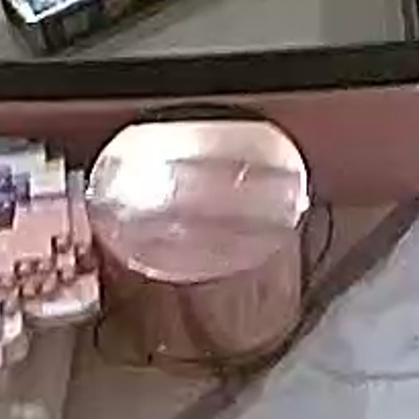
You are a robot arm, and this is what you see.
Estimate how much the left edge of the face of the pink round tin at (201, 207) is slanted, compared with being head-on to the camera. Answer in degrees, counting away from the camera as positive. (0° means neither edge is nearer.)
1
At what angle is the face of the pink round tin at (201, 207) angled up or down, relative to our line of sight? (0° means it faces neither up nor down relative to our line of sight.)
up by 30 degrees
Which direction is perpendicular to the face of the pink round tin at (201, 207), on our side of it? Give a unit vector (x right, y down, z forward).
x=-0.01, y=-0.49, z=-0.87
